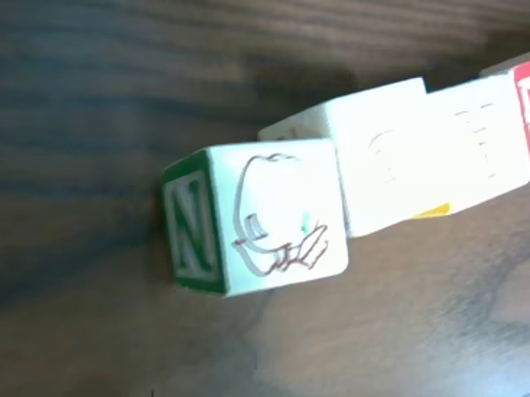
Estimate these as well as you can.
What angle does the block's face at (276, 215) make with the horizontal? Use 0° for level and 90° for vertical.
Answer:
1°
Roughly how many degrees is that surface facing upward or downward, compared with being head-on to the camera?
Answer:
6° up
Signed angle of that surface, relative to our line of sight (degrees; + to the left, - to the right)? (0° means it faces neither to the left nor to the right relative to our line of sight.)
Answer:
-33
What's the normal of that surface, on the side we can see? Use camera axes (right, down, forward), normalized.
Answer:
(0.52, -0.12, -0.85)
